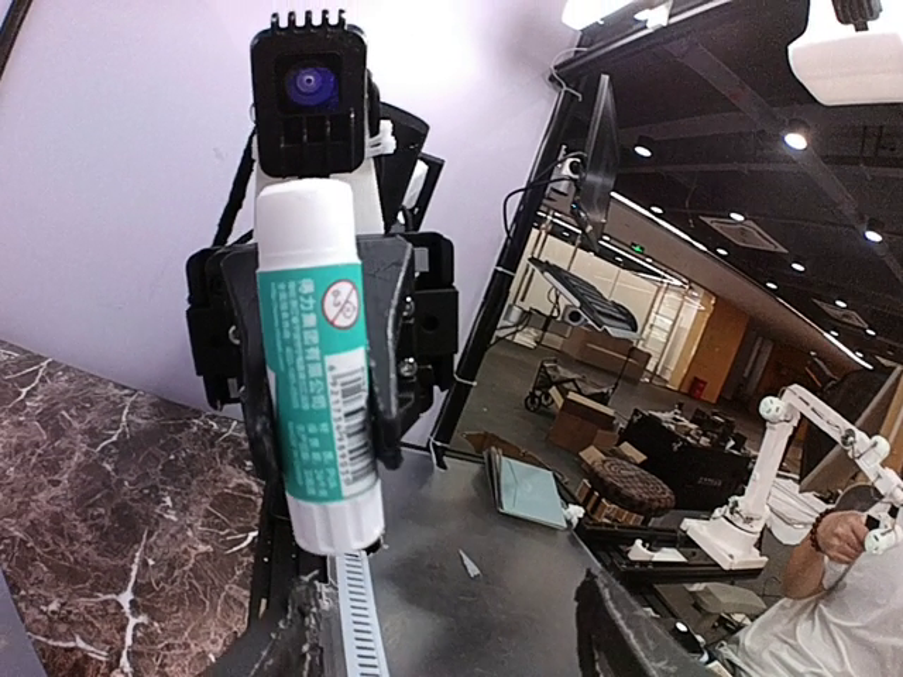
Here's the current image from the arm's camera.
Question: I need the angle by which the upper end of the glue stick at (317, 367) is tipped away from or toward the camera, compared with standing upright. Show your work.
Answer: Ends: upper (304, 179); lower (342, 554)
Axis, lower to upper (right, down, forward): [-0.05, -0.99, -0.16]
Up: [0.34, -0.93, -0.17]
Result: away from the camera by 6 degrees

